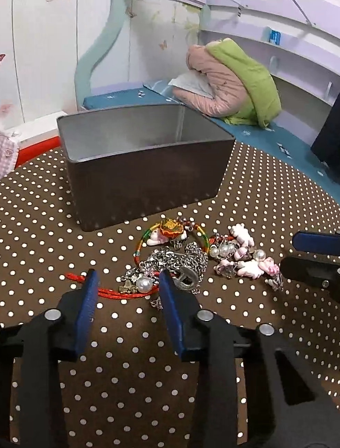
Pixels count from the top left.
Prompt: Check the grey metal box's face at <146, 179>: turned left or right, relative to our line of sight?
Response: right

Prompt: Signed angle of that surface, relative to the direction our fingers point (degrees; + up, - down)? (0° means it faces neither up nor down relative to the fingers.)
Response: -34

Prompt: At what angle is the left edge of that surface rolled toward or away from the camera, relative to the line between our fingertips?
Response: 20° toward the camera

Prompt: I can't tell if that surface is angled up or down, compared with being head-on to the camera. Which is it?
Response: down

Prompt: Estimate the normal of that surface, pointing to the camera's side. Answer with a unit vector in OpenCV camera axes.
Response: x=0.46, y=0.71, z=-0.52

